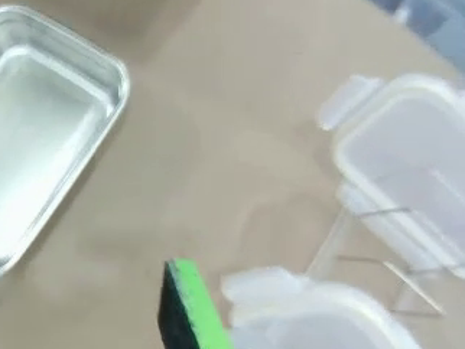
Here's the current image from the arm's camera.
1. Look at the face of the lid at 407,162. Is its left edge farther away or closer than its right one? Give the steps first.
Normal (right, down, forward): x=-0.48, y=0.76, z=-0.43
Result: farther away
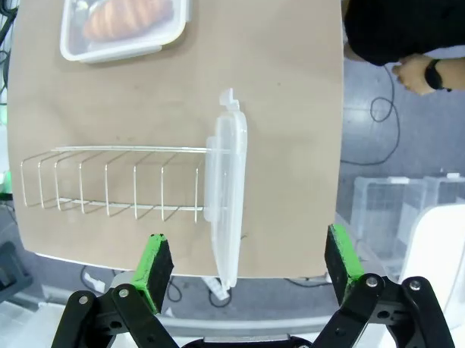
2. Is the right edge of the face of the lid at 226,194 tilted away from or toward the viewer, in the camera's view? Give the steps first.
Normal (right, down, forward): x=-0.98, y=-0.02, z=-0.19
Result: toward the viewer
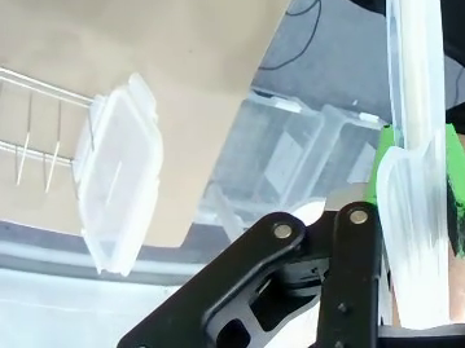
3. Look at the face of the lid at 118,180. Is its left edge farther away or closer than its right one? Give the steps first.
Normal (right, down, forward): x=-0.78, y=-0.07, z=-0.62
Result: farther away
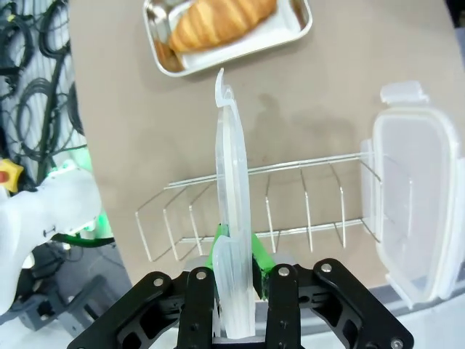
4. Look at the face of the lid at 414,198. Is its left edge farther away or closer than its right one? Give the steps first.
Normal (right, down, forward): x=-0.98, y=0.16, z=0.09
Result: farther away
